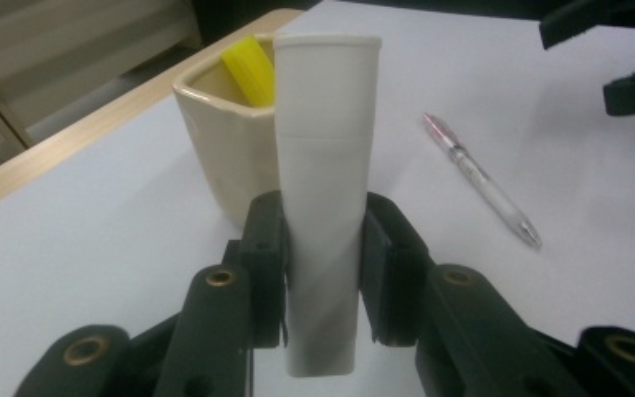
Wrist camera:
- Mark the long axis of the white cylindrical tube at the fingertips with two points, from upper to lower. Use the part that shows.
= (324, 33) and (323, 377)
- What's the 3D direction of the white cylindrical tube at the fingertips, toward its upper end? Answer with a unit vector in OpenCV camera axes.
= [0.00, -0.96, -0.30]
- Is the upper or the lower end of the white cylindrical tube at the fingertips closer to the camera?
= upper
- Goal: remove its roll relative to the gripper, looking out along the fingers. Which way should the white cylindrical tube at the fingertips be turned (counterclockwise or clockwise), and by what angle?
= turn it clockwise by 2 degrees
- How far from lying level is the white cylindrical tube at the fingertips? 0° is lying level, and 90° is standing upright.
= 61 degrees
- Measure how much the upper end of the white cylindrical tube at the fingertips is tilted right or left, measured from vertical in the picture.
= 0 degrees
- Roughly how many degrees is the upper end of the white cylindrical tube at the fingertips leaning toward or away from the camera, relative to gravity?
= away by 29 degrees
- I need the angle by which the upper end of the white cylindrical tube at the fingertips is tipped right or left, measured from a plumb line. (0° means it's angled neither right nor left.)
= right by 4 degrees
